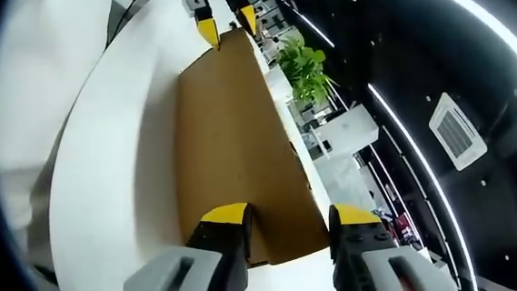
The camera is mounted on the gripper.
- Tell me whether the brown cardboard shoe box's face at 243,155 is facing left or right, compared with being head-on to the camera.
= Left.
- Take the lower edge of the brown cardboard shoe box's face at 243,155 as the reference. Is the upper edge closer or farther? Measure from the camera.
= Farther.
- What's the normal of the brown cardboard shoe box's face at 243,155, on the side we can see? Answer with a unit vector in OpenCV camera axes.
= (-0.53, -0.34, -0.78)
